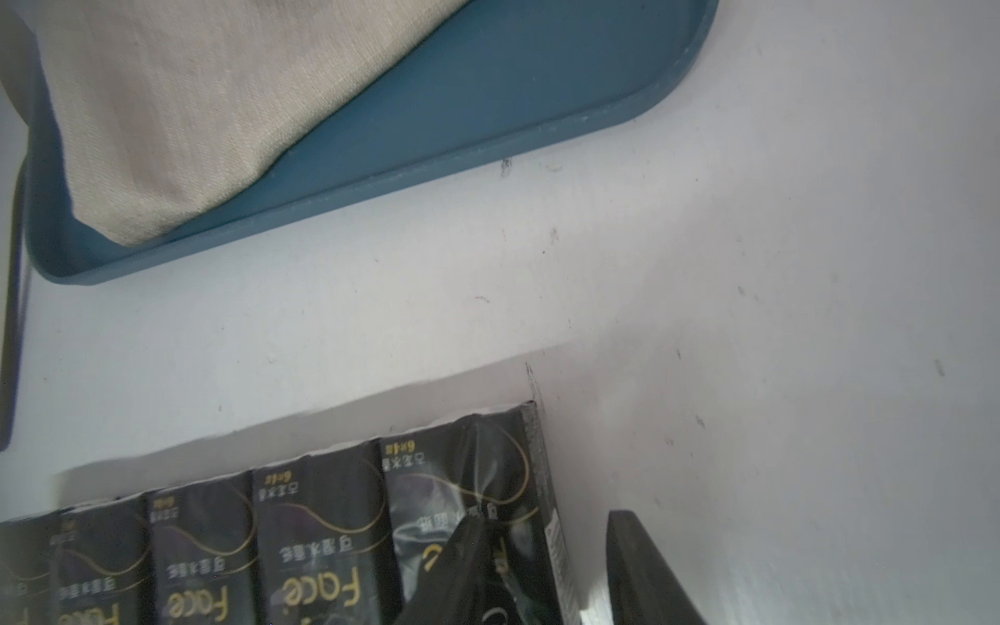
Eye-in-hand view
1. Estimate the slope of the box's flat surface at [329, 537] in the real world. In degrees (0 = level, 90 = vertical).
4°
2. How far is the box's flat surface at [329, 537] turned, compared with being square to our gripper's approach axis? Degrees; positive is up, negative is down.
36
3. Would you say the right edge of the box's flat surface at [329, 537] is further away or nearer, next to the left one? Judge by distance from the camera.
Nearer
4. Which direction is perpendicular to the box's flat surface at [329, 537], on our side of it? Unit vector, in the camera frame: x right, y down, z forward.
(-0.28, -0.19, -0.94)
